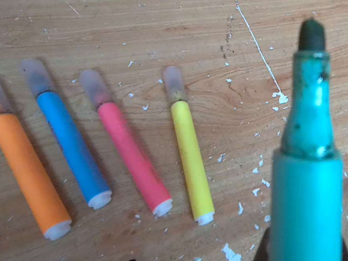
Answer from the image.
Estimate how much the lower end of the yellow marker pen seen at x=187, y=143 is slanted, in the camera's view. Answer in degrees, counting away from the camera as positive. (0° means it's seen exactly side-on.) -21
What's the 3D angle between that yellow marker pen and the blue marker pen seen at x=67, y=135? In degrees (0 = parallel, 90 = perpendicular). 19°.
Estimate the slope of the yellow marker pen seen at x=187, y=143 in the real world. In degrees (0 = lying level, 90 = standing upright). 1°.
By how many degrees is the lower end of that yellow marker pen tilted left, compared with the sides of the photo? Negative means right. -13
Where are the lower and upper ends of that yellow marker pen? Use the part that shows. x=205, y=224 and x=170, y=66
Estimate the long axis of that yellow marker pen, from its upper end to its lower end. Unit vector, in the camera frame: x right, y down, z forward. (0.21, 0.90, -0.39)
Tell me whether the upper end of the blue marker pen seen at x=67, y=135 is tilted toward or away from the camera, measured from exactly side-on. Away from the camera.
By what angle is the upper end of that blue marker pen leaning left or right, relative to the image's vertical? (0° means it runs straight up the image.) Left by 28°.
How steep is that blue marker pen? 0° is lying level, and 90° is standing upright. 1°.
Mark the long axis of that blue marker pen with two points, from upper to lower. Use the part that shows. x=27, y=58 and x=104, y=205
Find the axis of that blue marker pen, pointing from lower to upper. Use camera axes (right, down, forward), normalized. (-0.51, -0.78, 0.37)
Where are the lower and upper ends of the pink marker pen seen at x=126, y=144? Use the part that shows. x=166, y=213 and x=84, y=70
